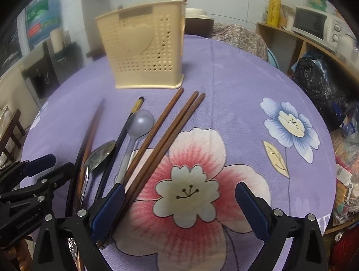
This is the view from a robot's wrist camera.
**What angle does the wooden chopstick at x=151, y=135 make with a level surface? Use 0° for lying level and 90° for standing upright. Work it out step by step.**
Ends: upper x=182, y=88; lower x=122, y=185
Axis, lower to upper (right, down, forward): x=0.36, y=-0.74, z=0.57
Up: x=-0.01, y=-0.63, z=-0.78
Result: 1°.

